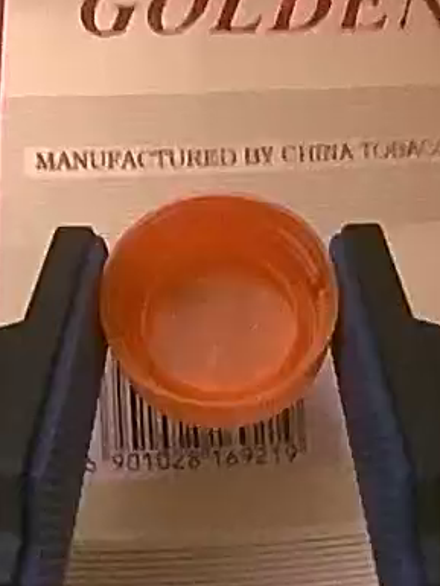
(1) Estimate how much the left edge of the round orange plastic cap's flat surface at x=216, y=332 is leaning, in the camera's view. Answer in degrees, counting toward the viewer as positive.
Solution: 1
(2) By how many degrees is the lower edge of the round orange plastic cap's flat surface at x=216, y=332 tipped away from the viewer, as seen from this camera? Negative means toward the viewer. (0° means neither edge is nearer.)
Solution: 3
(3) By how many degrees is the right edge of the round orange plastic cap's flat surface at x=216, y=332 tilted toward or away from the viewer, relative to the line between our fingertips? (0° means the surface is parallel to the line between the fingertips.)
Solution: 0 degrees.
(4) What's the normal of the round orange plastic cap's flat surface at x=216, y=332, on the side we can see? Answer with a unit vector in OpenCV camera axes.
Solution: (0.01, 0.00, -1.00)
